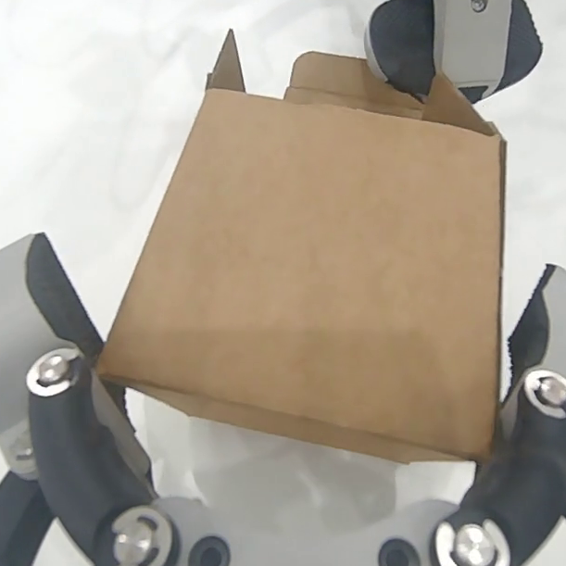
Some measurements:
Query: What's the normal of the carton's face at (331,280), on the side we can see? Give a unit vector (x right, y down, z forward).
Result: (-0.02, -0.33, -0.94)
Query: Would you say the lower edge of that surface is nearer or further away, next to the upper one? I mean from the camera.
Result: nearer
